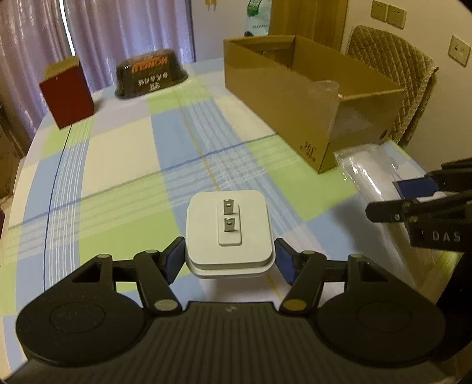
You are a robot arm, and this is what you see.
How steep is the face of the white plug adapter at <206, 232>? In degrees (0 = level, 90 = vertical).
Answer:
5°
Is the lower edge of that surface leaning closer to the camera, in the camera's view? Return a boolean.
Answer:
true
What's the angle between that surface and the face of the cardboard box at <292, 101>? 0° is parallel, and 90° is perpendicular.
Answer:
89°
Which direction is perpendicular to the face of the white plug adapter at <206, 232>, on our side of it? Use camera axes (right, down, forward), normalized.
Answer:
x=0.03, y=-0.55, z=-0.84
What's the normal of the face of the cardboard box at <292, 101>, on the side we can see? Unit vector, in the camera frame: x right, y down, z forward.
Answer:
x=-0.89, y=0.38, z=-0.26
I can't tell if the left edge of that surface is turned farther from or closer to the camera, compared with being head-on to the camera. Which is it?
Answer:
farther
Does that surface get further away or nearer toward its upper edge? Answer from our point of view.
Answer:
nearer
